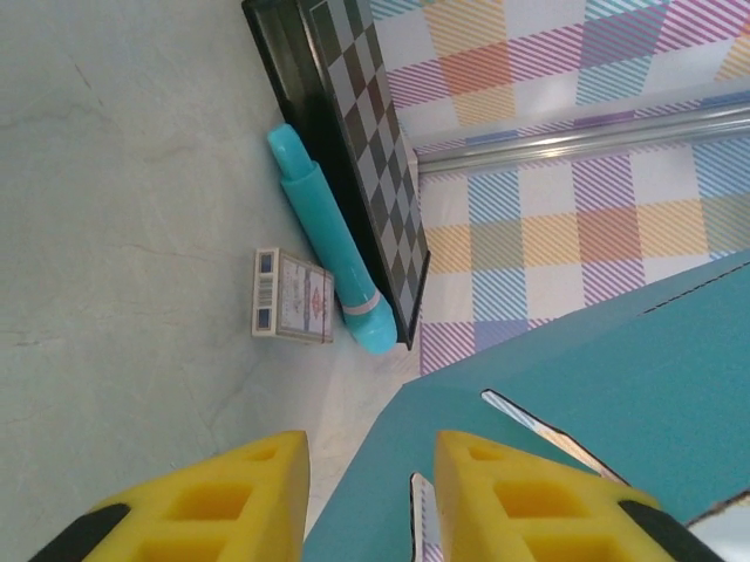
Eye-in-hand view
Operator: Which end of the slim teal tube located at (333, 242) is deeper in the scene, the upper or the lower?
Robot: the lower end
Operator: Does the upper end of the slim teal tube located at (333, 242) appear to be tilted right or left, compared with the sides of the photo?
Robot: left
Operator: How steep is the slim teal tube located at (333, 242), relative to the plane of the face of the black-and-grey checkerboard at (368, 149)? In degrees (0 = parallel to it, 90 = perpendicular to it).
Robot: 4°
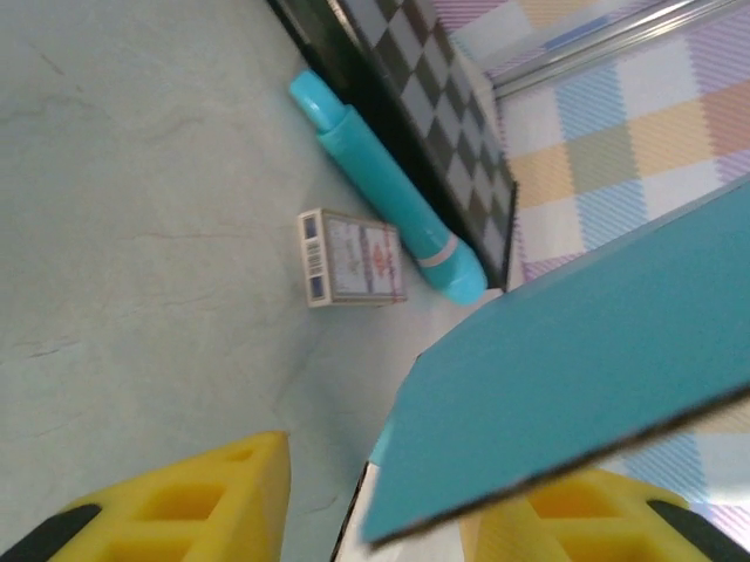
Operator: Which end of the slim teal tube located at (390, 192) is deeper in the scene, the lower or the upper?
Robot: the lower end
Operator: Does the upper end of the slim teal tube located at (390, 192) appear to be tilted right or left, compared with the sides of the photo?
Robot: left
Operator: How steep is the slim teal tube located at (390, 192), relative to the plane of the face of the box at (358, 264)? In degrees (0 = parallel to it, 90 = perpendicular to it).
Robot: 3°
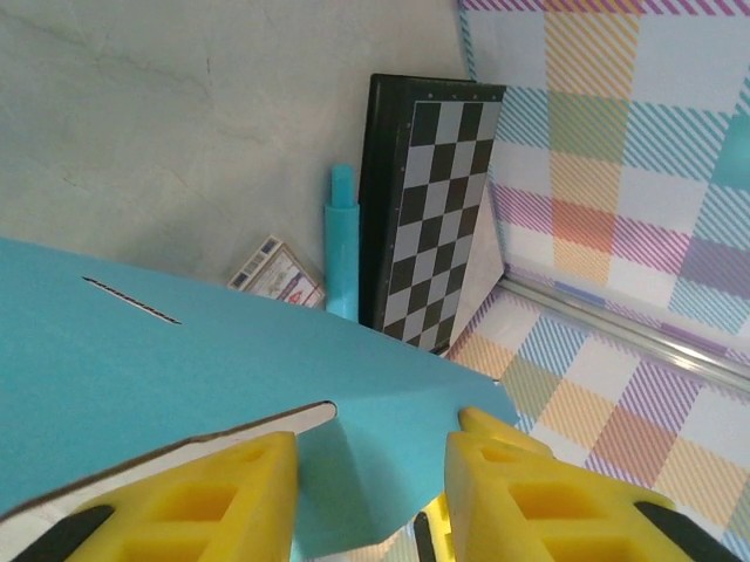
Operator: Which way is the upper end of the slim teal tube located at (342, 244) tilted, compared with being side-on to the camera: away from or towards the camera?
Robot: towards the camera
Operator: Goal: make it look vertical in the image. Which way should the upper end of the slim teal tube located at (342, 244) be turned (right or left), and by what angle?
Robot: turn it right by 1°
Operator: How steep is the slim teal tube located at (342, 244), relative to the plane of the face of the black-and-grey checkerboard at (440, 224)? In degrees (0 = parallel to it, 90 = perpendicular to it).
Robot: 5°
